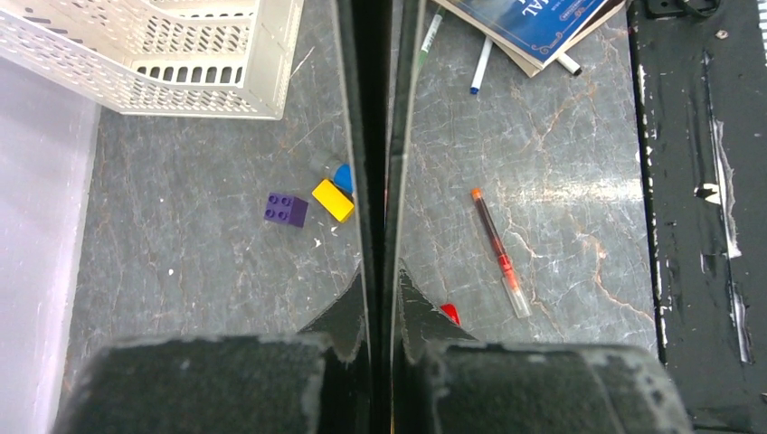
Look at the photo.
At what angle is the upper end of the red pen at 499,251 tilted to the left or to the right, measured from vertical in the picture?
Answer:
21° left
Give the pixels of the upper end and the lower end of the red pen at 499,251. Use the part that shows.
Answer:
474,188 and 524,317
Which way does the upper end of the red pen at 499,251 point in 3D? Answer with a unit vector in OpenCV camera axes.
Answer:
(-0.30, -0.92, 0.25)
